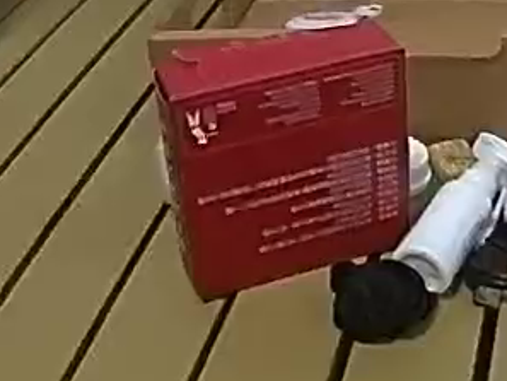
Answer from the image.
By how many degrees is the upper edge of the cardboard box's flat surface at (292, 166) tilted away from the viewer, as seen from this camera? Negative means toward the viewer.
-31
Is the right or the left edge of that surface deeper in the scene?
Right
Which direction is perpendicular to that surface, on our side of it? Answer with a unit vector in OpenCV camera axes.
x=0.30, y=0.50, z=-0.81
